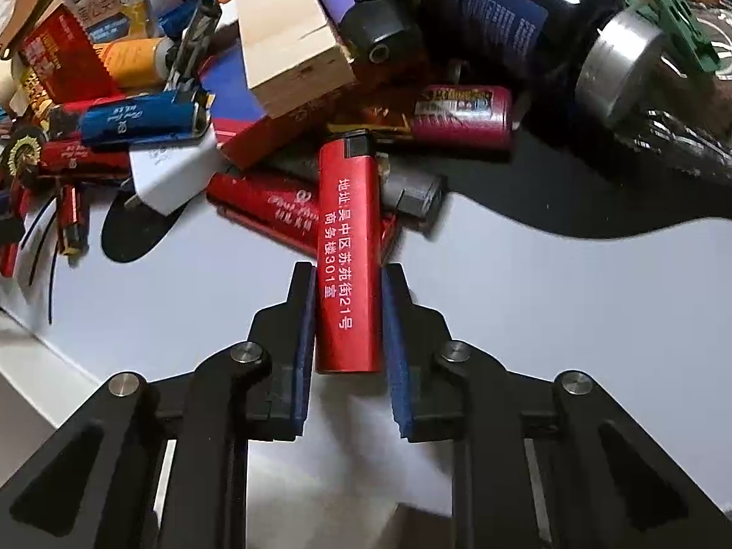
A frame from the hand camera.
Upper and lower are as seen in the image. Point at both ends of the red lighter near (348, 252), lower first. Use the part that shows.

(348, 372) and (348, 131)

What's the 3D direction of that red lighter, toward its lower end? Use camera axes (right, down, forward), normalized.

(0.01, 0.97, -0.25)

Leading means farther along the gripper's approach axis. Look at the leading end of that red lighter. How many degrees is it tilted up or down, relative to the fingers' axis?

Up by 46 degrees

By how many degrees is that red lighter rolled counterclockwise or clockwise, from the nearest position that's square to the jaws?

0 degrees

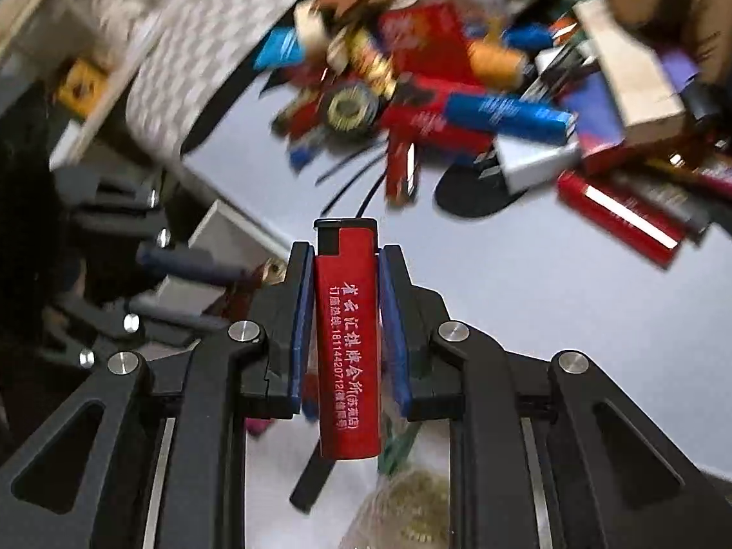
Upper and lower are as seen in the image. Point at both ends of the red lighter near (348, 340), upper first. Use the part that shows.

(343, 218) and (354, 459)

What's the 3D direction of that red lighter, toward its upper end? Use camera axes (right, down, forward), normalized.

(-0.05, -1.00, 0.00)

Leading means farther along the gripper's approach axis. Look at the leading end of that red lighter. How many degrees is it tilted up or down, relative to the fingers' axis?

Up by 57 degrees

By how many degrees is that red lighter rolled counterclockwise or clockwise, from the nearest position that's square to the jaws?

Counterclockwise by 3 degrees

